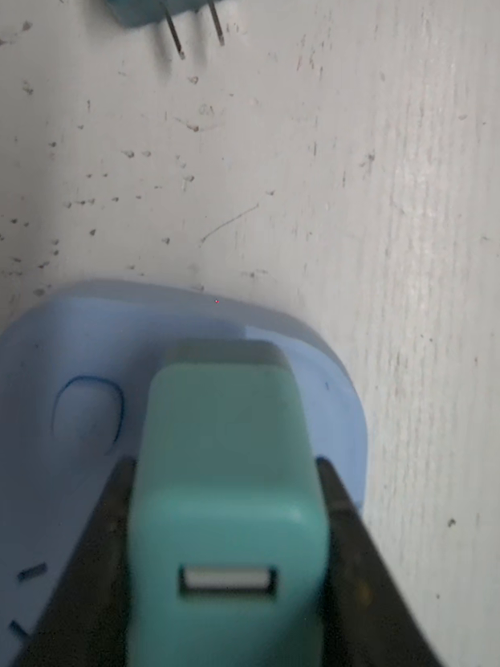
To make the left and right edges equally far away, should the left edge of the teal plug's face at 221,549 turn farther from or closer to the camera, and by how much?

turn it 1° farther from the camera

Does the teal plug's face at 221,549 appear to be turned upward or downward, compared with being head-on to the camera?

downward

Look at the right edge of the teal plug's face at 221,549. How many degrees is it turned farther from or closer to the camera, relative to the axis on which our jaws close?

0°

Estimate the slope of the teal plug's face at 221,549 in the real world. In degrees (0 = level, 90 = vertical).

15°

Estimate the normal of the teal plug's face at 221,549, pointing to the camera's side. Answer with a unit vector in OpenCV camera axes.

(0.06, 0.46, -0.89)

